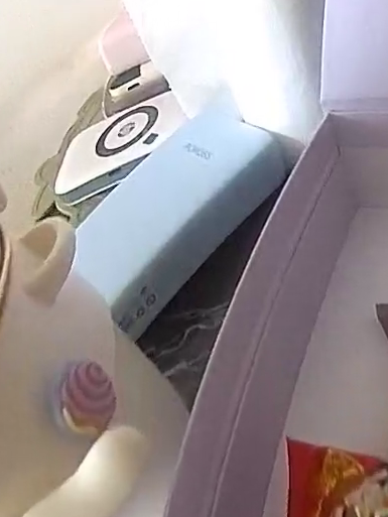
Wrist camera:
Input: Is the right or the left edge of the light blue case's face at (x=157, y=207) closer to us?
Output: The right edge.
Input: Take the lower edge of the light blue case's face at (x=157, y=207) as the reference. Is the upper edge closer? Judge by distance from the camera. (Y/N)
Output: N
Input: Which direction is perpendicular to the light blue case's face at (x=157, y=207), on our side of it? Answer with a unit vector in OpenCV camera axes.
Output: (-0.41, -0.61, -0.68)
